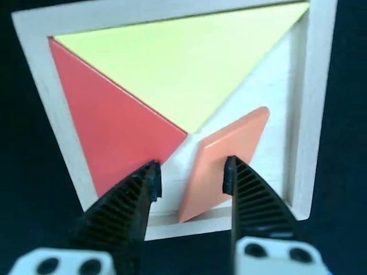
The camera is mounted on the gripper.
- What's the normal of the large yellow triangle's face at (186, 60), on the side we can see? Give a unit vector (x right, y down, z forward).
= [0.03, 0.41, -0.91]
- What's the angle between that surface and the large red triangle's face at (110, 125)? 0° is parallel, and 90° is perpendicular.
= 2°
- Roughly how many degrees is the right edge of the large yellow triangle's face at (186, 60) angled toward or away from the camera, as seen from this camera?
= 2° away
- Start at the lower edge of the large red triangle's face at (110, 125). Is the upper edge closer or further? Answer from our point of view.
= closer
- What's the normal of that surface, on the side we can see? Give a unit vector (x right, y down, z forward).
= [0.02, 0.44, -0.90]
